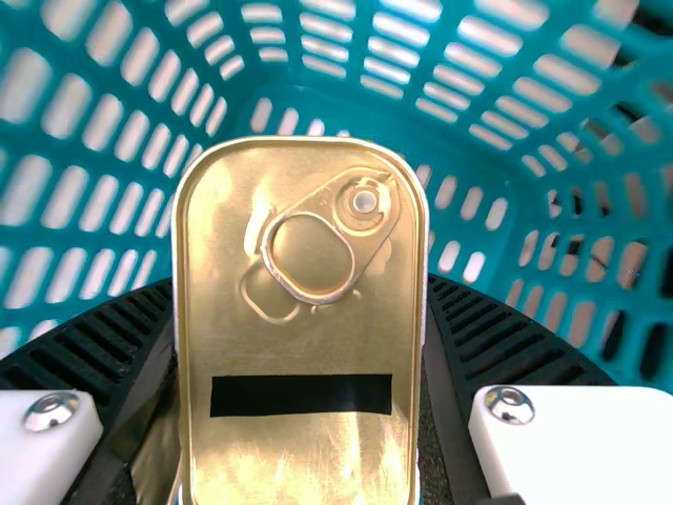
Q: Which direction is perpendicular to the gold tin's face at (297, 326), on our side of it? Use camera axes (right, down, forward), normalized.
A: x=0.06, y=0.06, z=-1.00
